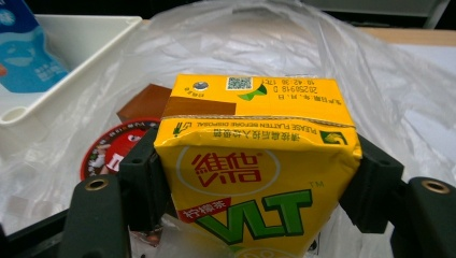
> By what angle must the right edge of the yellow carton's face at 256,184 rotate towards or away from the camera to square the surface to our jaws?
Turn it 4° away from the camera.
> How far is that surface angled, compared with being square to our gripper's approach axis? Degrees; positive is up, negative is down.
-16
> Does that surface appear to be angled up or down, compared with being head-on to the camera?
Down.
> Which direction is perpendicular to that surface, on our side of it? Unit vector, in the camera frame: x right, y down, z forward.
[-0.07, 0.55, -0.83]
